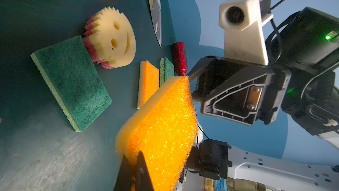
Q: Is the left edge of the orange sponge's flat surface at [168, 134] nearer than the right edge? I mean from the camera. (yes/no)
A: Yes.
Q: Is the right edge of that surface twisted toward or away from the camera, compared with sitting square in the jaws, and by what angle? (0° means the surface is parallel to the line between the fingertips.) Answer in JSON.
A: {"direction": "away", "degrees": 44}
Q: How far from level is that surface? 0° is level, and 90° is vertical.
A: 8 degrees.
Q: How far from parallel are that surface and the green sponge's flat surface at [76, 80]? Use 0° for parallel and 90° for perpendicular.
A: 6 degrees.
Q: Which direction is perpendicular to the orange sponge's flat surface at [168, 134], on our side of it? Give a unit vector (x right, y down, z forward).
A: (0.86, -0.05, -0.51)
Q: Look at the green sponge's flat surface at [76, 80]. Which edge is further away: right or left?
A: Right.
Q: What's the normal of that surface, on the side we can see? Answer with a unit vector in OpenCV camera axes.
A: (0.91, -0.06, -0.41)
